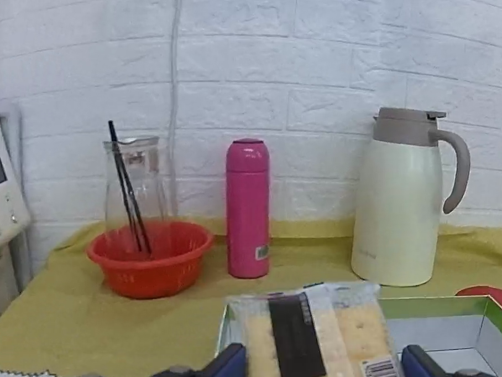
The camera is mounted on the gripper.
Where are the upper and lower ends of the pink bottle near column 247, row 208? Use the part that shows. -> column 248, row 138 and column 248, row 279
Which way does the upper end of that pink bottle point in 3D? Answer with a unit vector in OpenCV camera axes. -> [0.00, -0.99, -0.16]
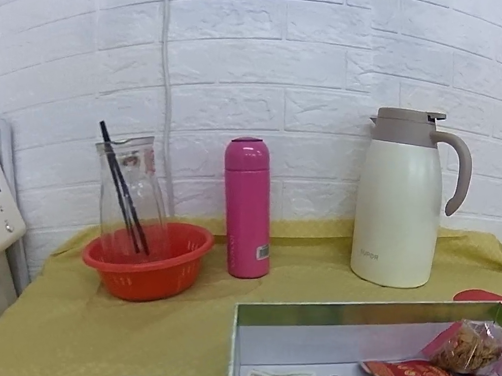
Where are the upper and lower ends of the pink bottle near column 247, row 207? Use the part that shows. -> column 244, row 137 and column 251, row 278
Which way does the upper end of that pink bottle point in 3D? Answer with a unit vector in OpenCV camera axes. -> [-0.04, -0.99, -0.15]
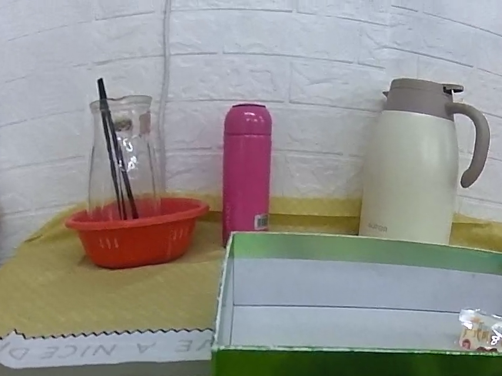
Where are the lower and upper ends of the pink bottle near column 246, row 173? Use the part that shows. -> column 246, row 244 and column 247, row 104
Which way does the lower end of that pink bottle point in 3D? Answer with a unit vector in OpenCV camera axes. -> [0.01, 1.00, 0.08]
